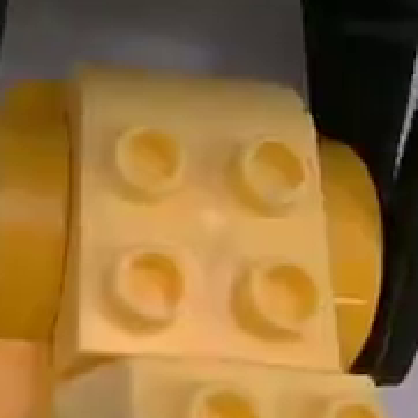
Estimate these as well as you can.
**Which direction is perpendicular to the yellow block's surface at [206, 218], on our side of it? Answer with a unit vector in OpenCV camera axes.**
(0.32, -0.36, -0.88)

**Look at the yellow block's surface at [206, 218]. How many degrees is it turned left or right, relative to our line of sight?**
20 deg right

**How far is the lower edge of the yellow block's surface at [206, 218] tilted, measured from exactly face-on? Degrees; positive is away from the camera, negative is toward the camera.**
-22

